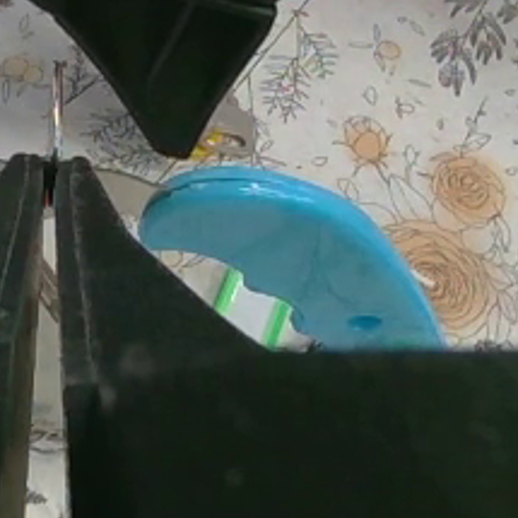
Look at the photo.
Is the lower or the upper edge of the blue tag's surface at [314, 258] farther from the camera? Lower
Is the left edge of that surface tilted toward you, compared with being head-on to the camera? Yep
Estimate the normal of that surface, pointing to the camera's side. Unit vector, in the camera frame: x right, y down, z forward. x=0.12, y=0.82, z=-0.56
